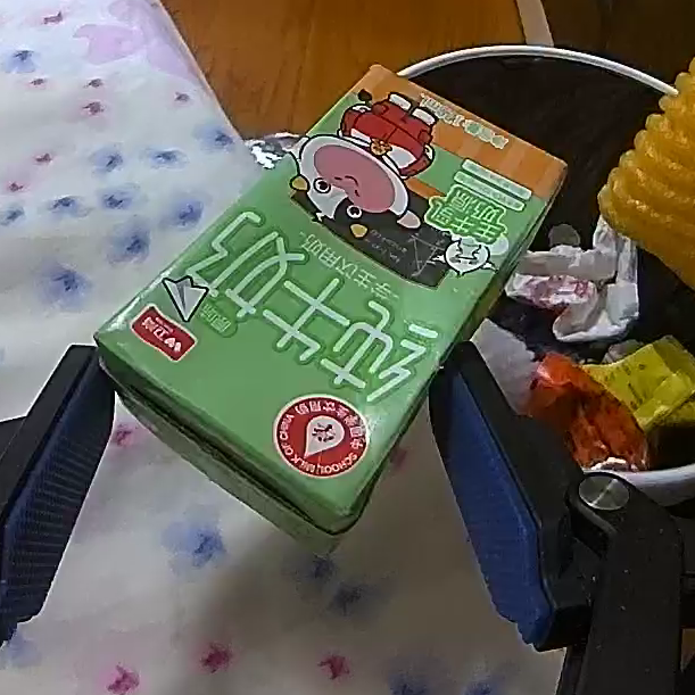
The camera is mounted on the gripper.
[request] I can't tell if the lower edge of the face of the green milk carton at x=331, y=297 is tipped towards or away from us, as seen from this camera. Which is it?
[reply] Towards.
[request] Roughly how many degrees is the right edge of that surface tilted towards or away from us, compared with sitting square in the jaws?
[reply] Away by 1 degree.
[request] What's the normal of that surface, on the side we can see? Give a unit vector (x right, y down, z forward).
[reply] (0.13, -0.46, -0.88)
